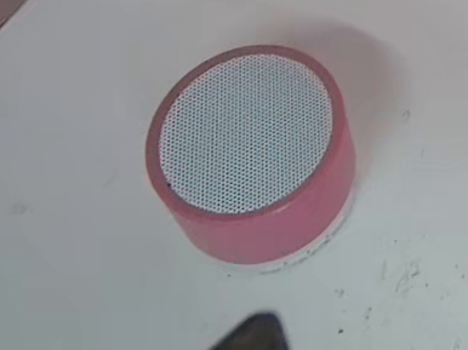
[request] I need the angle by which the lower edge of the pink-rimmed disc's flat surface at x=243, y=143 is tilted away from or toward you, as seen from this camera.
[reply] 21 deg toward me
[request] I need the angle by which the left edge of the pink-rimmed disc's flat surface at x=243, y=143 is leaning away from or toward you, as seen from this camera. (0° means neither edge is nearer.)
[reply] 10 deg away from me
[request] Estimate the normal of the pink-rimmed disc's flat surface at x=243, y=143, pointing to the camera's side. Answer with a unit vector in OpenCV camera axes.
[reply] (-0.17, -0.33, -0.93)
